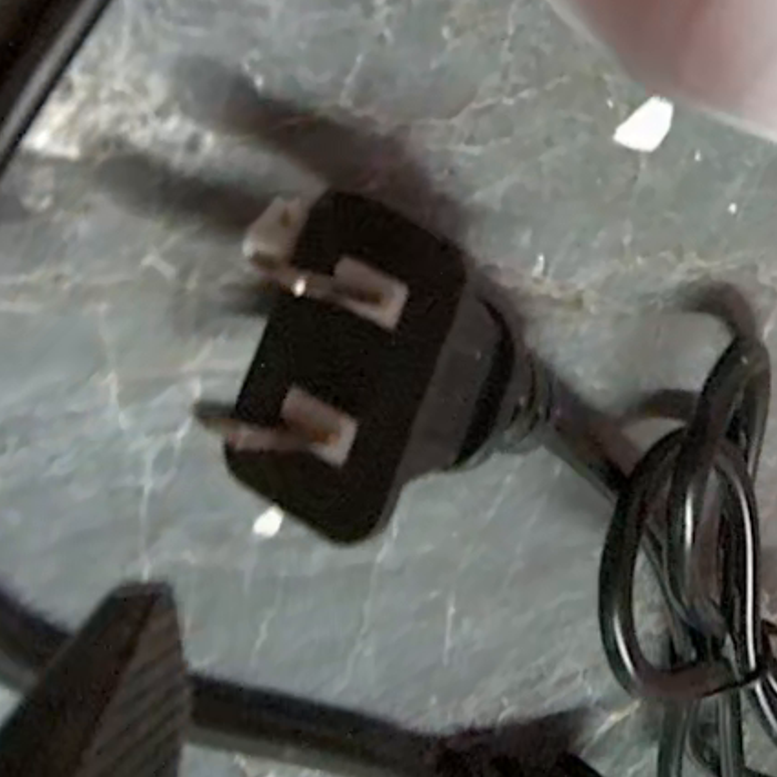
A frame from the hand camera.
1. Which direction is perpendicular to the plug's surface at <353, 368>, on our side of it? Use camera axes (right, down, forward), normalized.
(-0.44, -0.03, -0.90)
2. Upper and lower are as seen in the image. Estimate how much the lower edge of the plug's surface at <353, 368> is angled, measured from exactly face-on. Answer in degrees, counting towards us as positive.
3
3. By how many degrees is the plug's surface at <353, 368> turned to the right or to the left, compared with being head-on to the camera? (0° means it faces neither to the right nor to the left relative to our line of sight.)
left by 27 degrees
